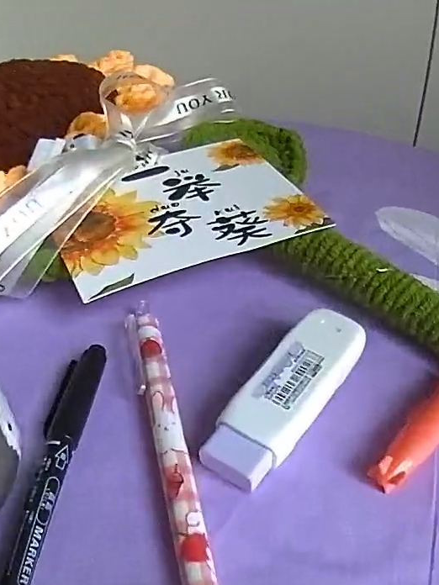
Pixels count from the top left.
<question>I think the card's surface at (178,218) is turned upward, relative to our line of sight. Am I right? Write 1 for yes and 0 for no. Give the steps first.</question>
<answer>Normal (right, down, forward): (-0.01, -0.69, -0.72)
Result: 1</answer>
